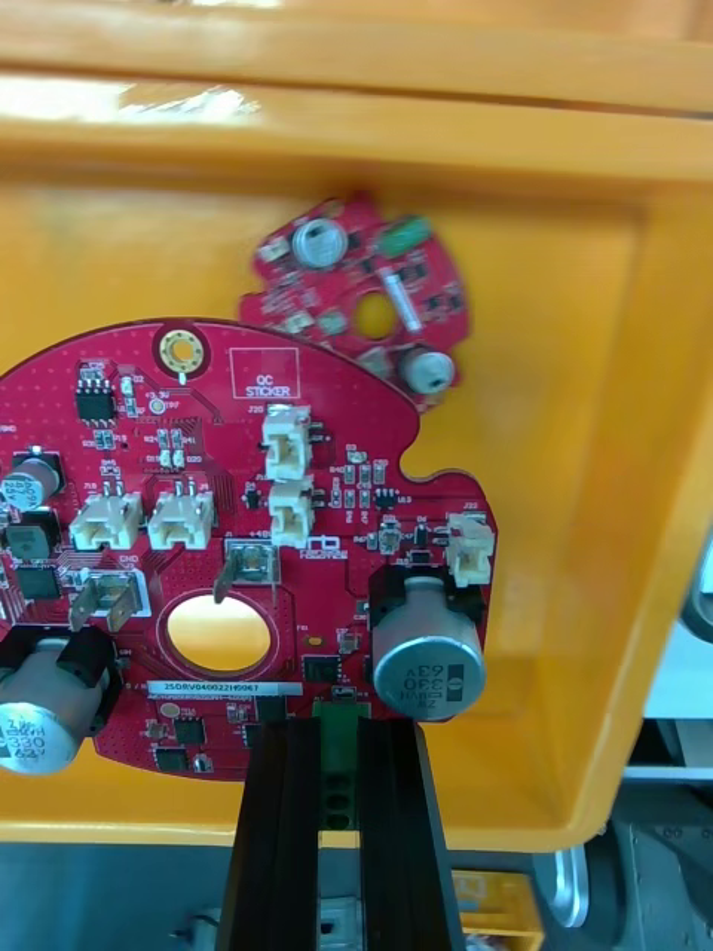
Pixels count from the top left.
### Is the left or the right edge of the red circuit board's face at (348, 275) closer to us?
the left edge

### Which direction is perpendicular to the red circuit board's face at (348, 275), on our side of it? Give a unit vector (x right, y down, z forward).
(0.18, 0.39, -0.90)

